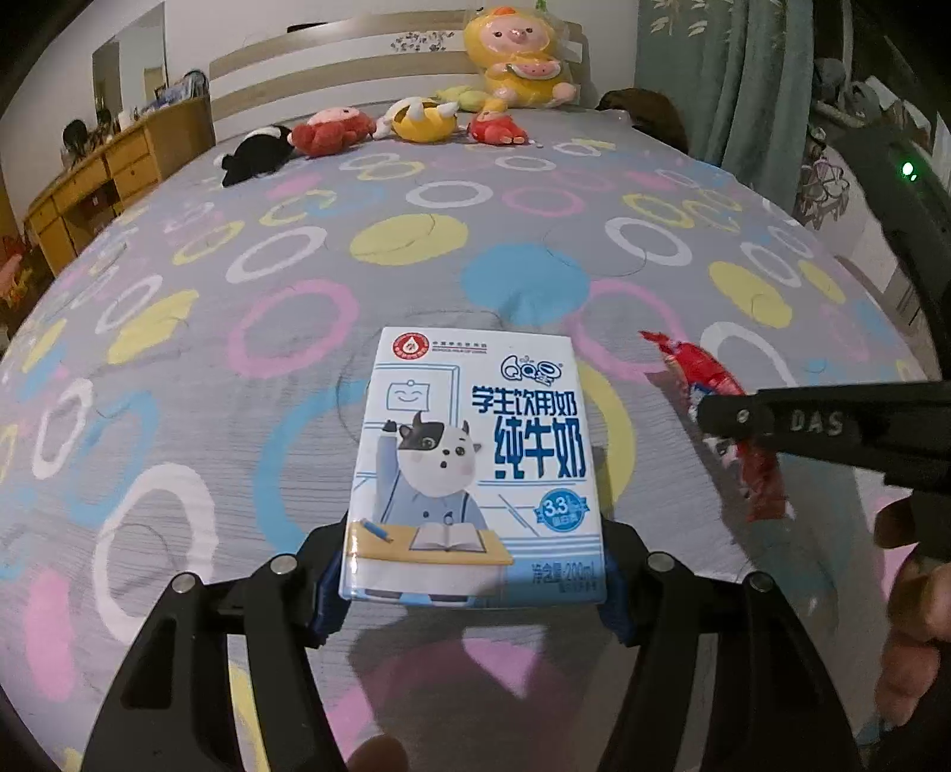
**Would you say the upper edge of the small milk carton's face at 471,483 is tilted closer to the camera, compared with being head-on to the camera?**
Nope.

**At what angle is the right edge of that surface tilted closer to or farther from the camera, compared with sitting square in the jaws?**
3° farther.

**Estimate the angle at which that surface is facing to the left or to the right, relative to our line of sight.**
4° right.

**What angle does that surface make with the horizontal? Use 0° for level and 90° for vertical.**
7°.

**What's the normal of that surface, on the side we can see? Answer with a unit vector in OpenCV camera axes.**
[0.08, -0.57, -0.82]

